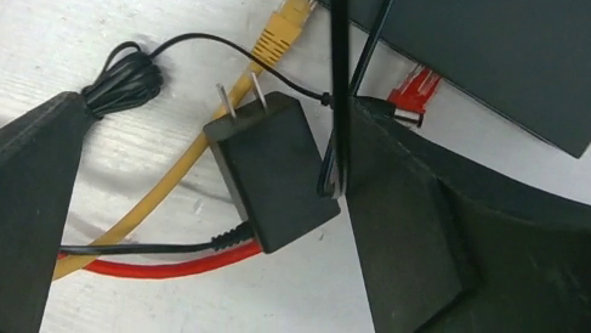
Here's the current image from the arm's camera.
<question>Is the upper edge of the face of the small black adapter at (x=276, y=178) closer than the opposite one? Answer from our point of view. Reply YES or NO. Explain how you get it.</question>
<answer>Normal (right, down, forward): (0.38, 0.24, -0.89)
Result: YES</answer>
